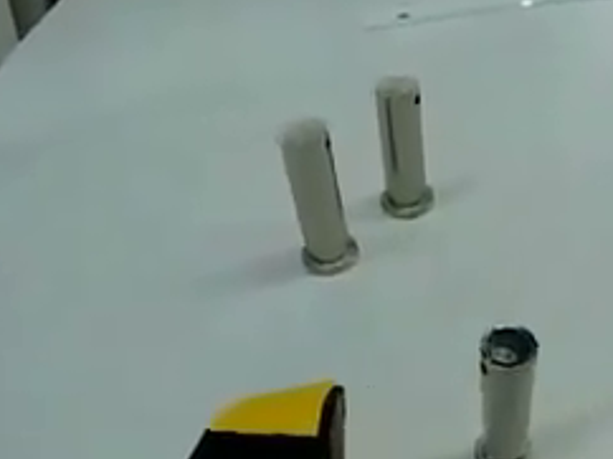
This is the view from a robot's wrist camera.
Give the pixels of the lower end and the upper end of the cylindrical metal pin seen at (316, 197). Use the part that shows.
(335, 273) and (299, 120)

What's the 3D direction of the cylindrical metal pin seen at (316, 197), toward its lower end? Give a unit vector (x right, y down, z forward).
[0.20, 0.75, 0.62]

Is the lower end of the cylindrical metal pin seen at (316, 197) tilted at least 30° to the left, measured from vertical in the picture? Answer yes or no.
No.

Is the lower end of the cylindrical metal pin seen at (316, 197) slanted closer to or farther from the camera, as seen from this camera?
Farther.

